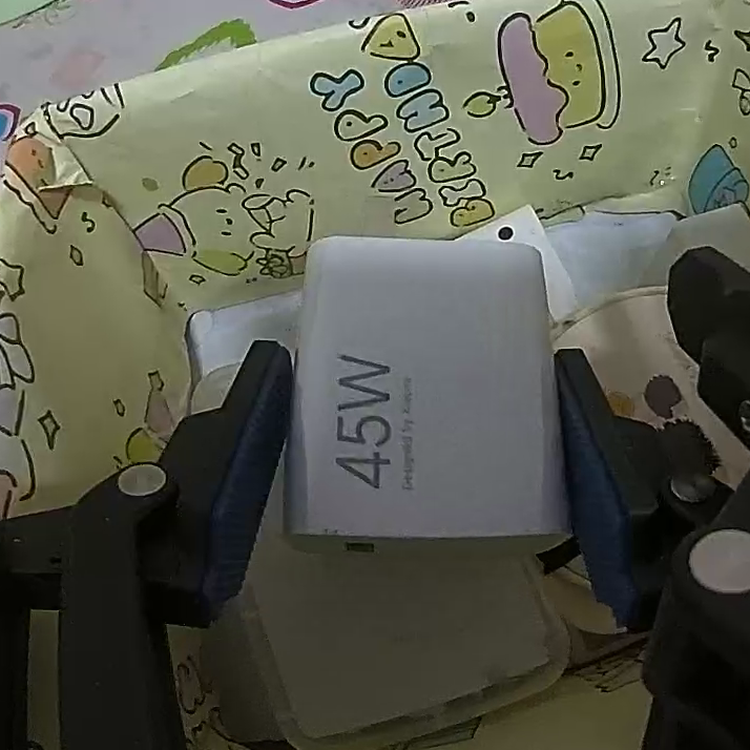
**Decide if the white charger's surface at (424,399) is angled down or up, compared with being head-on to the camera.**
Up

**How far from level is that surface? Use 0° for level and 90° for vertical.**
5 degrees

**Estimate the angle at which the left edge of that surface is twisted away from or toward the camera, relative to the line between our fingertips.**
0 degrees

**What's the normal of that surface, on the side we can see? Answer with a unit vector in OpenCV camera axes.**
x=-0.03, y=-0.40, z=-0.92

